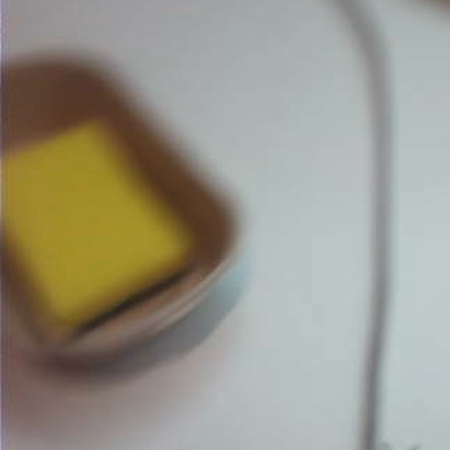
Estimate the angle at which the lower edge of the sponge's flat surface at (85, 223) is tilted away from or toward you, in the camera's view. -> toward by 37 degrees
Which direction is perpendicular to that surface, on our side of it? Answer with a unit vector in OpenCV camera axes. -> x=-0.03, y=-0.59, z=-0.80
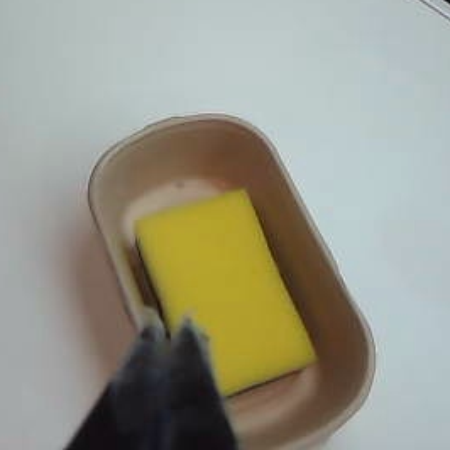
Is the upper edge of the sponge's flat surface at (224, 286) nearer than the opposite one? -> no
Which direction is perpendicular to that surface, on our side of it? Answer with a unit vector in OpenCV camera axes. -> x=0.09, y=-0.42, z=-0.90
